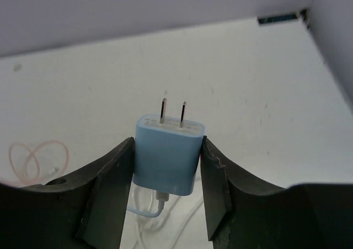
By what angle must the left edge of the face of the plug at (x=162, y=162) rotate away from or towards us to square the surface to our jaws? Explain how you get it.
Normal (right, down, forward): x=-0.14, y=0.25, z=-0.96
Line between the fingertips: x=1.00, y=0.01, z=0.00
Result: Turn it 8° towards us.
